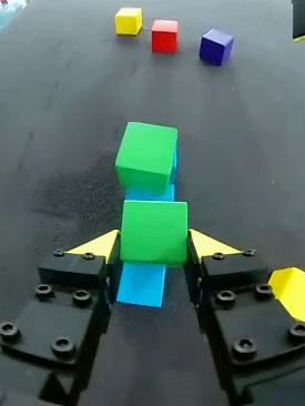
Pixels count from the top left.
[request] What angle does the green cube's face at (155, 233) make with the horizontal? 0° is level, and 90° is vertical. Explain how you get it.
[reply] Normal (right, down, forward): (0.00, -0.32, -0.95)
Up: (0.00, -0.33, -0.95)
Result: 1°
